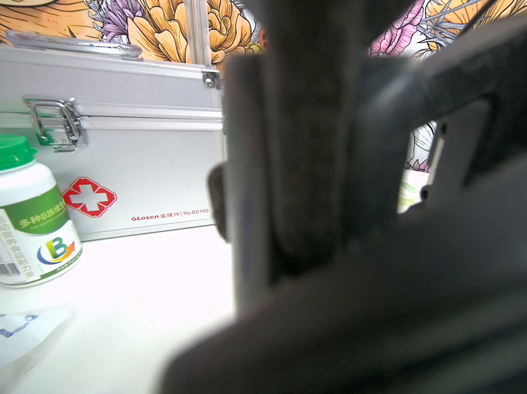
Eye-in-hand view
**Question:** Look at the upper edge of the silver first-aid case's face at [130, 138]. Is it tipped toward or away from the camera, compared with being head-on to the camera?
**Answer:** Toward.

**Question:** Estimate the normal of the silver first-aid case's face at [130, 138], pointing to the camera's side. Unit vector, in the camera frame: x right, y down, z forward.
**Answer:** x=0.19, y=0.46, z=-0.87

